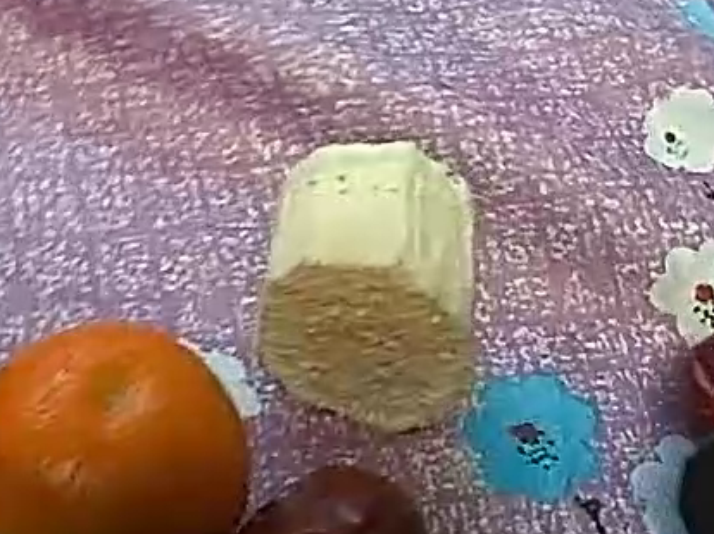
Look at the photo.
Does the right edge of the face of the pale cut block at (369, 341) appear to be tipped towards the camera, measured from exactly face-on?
Yes
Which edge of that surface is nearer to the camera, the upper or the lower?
Upper
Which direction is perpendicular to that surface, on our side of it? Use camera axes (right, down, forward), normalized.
x=-0.17, y=0.65, z=-0.74
